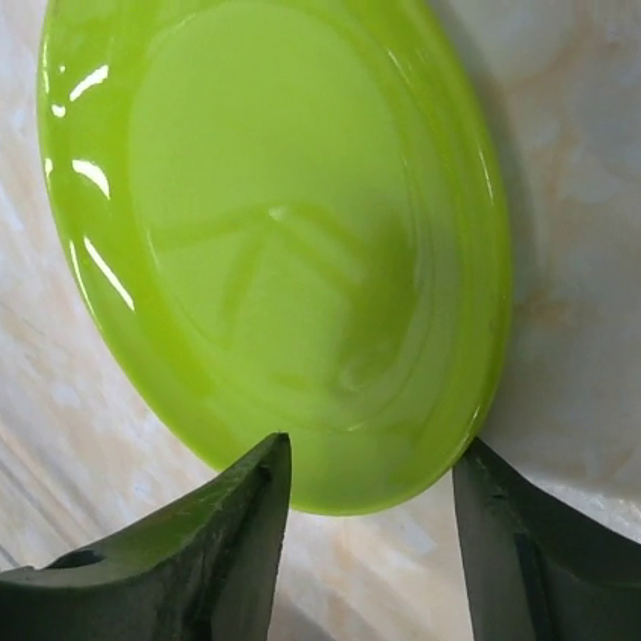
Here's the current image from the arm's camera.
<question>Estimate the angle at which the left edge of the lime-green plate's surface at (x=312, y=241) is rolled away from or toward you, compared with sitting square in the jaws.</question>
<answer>Away by 33 degrees</answer>
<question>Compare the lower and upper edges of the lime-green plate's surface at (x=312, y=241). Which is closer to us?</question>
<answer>Upper</answer>
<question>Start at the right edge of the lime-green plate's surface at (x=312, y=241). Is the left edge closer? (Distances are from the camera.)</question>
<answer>No</answer>
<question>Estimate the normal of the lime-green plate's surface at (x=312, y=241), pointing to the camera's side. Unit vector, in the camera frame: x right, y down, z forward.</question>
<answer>(-0.62, 0.32, -0.71)</answer>
